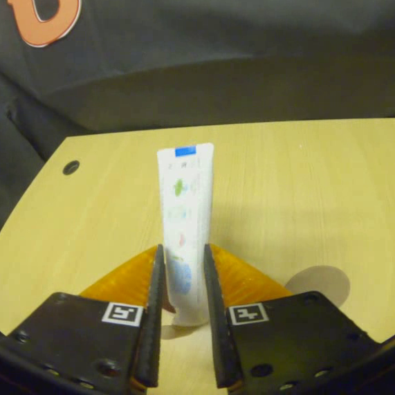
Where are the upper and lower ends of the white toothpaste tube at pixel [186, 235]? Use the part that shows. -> [187, 142] and [185, 326]
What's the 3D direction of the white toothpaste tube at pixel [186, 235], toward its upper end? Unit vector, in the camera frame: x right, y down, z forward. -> [0.01, -0.99, -0.15]
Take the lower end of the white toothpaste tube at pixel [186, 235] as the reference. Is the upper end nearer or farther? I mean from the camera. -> Nearer
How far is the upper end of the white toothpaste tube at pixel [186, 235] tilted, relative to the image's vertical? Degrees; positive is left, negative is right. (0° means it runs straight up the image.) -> -1
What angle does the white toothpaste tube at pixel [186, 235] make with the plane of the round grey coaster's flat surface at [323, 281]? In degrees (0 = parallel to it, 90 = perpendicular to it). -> 42°
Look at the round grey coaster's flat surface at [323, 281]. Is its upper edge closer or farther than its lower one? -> Farther
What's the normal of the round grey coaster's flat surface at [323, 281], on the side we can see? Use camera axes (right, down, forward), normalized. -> [-0.22, -0.55, -0.80]
